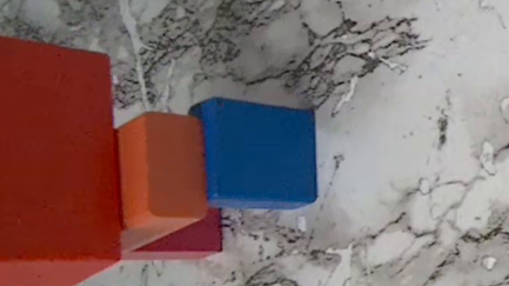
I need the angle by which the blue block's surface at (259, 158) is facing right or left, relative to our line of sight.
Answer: Right by 27 degrees.
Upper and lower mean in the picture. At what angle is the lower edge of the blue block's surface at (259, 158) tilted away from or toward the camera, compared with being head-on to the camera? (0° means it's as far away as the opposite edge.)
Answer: Toward by 12 degrees.
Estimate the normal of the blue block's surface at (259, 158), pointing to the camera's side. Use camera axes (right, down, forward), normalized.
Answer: [0.44, -0.20, -0.87]
